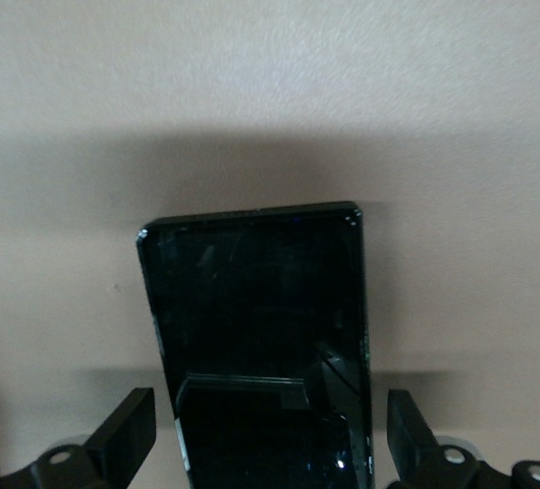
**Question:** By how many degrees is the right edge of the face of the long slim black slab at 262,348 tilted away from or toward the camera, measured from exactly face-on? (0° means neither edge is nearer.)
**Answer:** 6° toward

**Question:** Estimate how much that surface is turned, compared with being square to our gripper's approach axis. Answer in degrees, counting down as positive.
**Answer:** 11

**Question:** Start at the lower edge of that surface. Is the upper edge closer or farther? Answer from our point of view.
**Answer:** closer

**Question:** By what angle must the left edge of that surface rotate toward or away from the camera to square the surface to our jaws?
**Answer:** turn it 1° toward the camera

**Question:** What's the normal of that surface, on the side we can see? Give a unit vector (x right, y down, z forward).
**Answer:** [-0.08, 0.26, -0.96]

